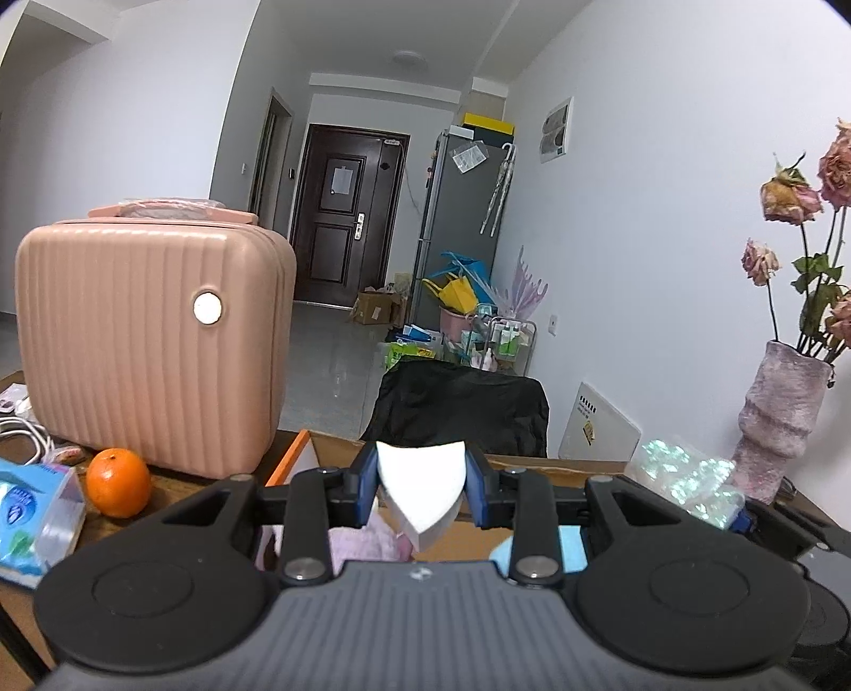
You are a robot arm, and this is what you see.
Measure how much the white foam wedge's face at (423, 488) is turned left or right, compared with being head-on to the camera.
left by 2°

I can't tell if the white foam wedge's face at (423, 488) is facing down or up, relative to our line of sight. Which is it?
up

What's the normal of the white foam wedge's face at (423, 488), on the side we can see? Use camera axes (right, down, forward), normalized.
x=-0.02, y=-0.82, z=-0.57

